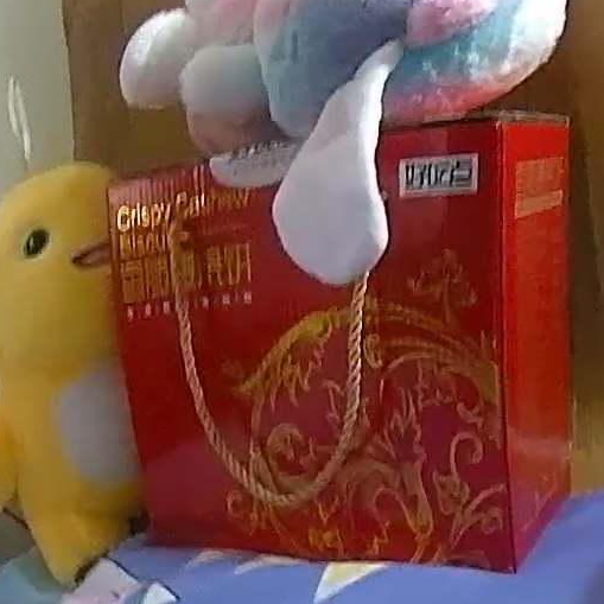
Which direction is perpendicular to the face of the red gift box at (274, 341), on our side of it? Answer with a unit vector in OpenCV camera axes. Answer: x=-0.51, y=0.18, z=-0.84
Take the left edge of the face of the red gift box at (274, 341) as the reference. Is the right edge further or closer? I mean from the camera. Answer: Closer.
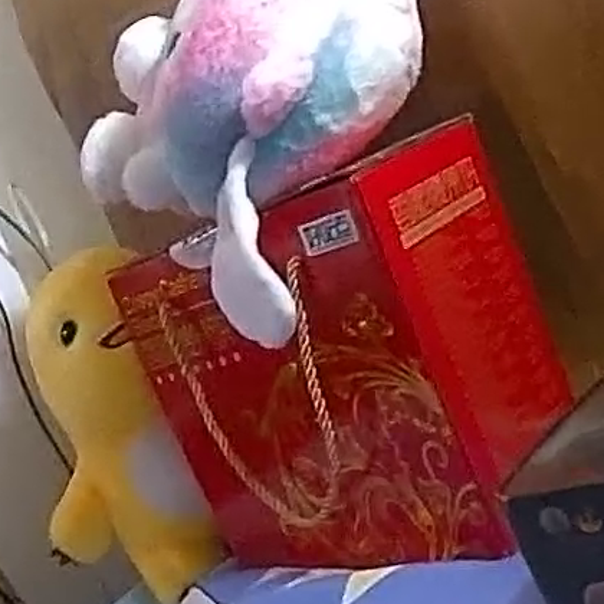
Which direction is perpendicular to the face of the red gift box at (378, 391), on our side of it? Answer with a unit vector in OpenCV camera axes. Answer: x=-0.62, y=0.38, z=-0.69
